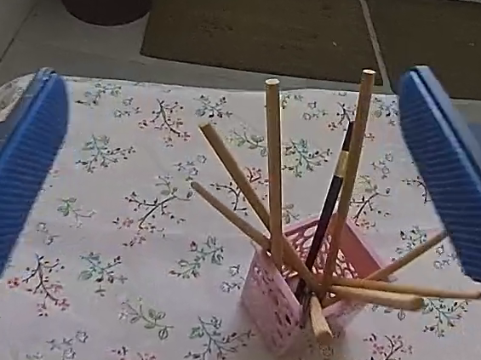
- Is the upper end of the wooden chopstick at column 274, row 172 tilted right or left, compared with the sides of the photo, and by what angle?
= Left by 1°
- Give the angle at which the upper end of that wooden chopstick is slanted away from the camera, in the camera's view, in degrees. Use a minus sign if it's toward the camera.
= -38
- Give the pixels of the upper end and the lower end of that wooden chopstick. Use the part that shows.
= column 272, row 78 and column 276, row 265
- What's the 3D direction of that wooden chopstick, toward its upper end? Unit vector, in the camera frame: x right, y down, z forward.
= [-0.05, -0.80, -0.60]
